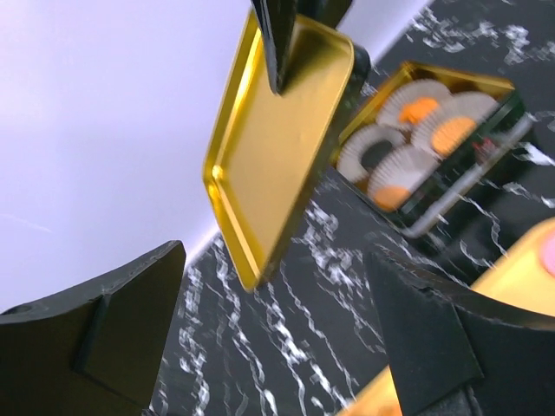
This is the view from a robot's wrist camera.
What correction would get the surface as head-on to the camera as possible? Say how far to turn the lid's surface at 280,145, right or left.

Turn it right by 62°

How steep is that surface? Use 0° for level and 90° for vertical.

28°

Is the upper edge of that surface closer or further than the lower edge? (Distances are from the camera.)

Further

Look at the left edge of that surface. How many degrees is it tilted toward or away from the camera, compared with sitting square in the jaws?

Away by 61°

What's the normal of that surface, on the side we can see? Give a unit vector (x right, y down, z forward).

[-0.87, -0.07, -0.48]

